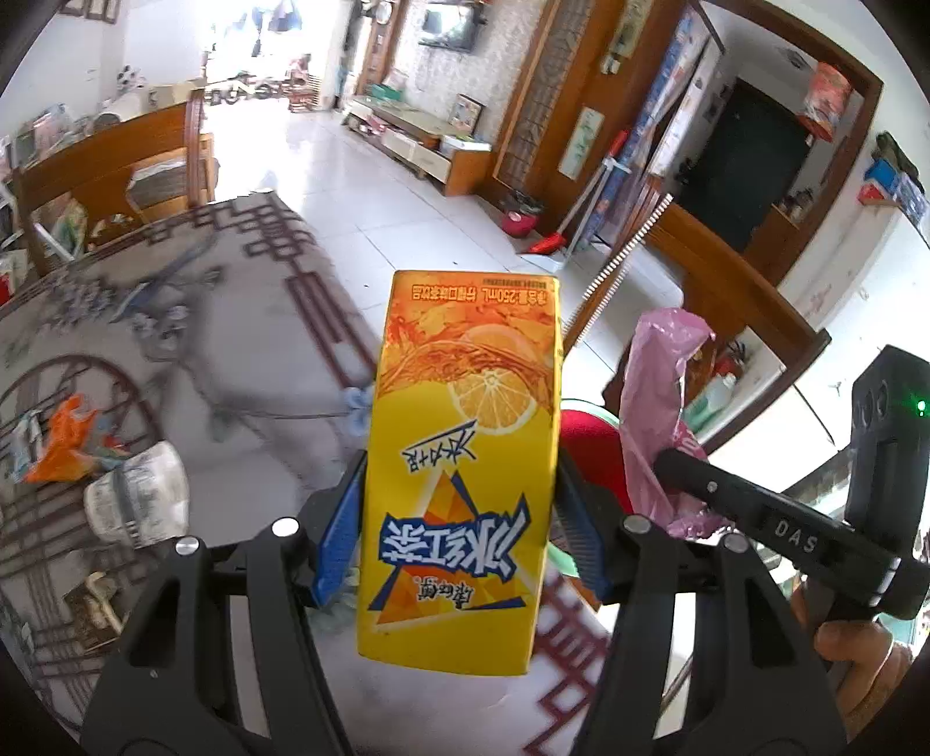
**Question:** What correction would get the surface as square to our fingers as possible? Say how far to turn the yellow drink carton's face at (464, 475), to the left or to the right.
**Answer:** turn it 7° to the right

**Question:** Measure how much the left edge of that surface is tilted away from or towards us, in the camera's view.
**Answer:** 5° away from us

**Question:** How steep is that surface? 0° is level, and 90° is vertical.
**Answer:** 31°

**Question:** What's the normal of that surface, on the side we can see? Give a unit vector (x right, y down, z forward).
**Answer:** (-0.08, -0.23, -0.97)

